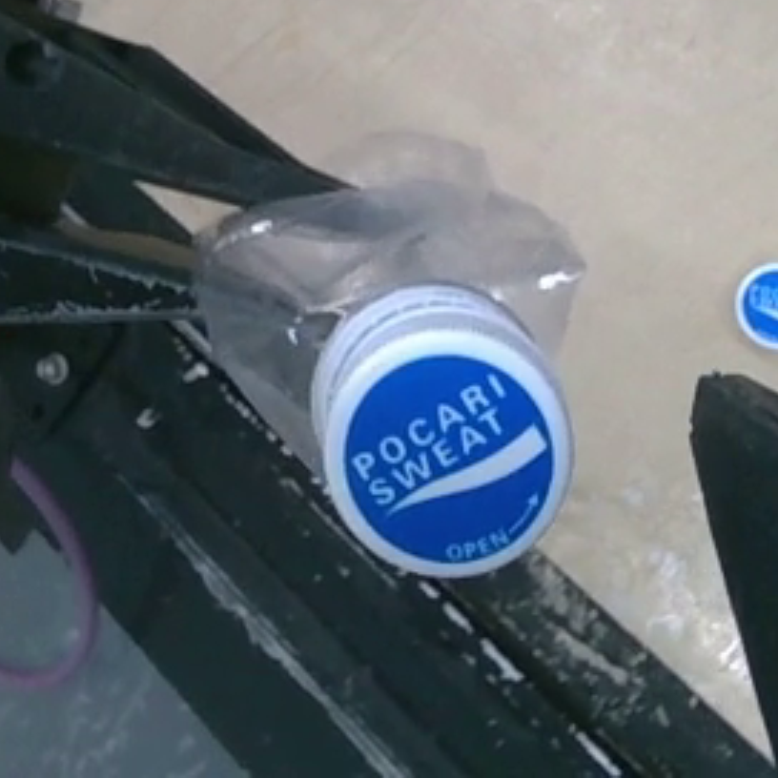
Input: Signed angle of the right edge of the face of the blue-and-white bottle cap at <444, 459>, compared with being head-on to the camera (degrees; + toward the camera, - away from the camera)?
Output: 1
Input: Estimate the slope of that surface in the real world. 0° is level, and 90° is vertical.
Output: 22 deg
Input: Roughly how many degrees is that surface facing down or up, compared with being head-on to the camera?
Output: 16 deg down
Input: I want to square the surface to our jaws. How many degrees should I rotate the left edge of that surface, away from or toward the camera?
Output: turn it 5 deg toward the camera
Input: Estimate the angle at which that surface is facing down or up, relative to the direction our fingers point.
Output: 42 deg up
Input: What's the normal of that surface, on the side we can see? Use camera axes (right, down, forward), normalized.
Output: [-0.06, 0.22, -0.97]
